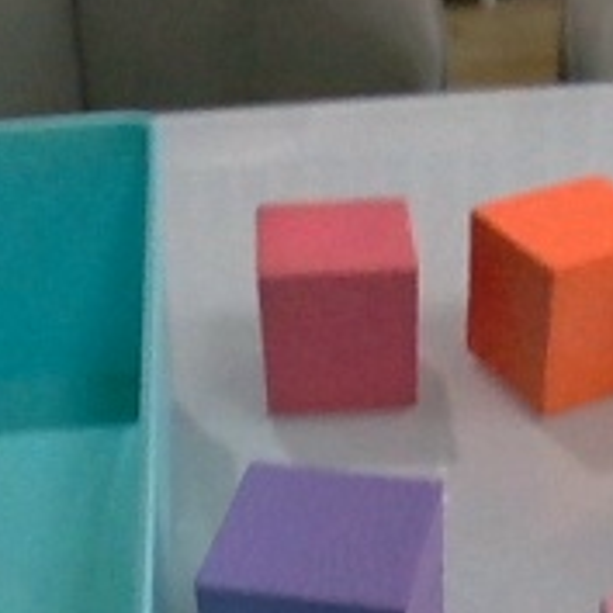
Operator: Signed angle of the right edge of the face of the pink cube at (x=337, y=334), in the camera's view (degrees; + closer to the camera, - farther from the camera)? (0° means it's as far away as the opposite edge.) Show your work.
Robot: Normal (right, down, forward): (0.06, 0.52, -0.85)
Result: -5
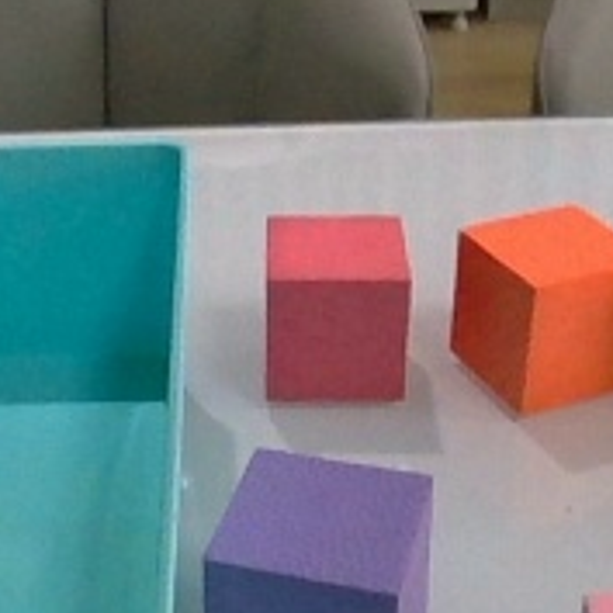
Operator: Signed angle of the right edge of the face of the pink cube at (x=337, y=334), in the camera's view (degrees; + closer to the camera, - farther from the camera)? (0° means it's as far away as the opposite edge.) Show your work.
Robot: Normal (right, down, forward): (0.05, 0.54, -0.84)
Result: -5
